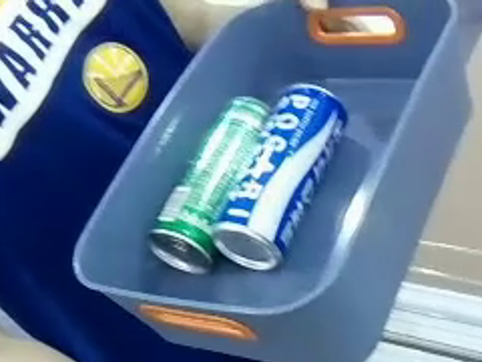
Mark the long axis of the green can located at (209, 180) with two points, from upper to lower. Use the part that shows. (253, 98) and (167, 264)
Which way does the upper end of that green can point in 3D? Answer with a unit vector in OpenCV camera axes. x=0.39, y=-0.81, z=0.45
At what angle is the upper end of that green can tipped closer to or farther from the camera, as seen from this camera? farther by 26 degrees
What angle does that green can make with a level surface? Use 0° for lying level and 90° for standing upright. 4 degrees
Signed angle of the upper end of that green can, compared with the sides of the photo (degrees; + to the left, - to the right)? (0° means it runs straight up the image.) -27
